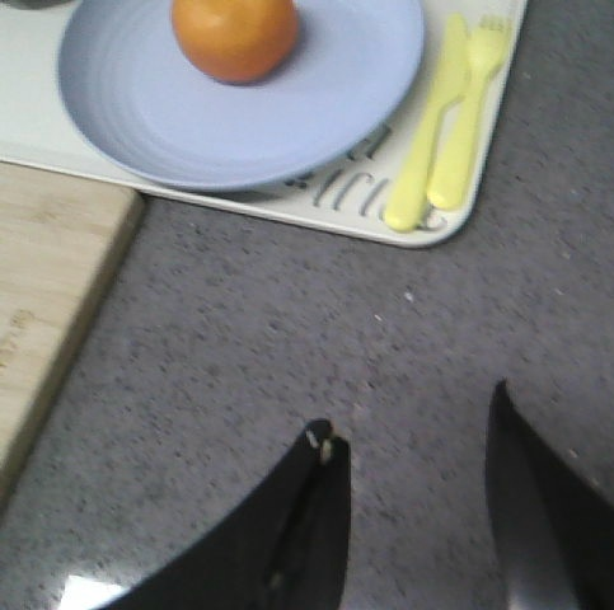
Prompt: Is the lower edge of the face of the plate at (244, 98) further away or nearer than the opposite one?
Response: nearer

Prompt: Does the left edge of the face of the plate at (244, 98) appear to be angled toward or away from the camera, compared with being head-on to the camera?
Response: away

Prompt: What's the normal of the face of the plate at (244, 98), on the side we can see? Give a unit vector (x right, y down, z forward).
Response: (-0.15, -0.38, -0.91)

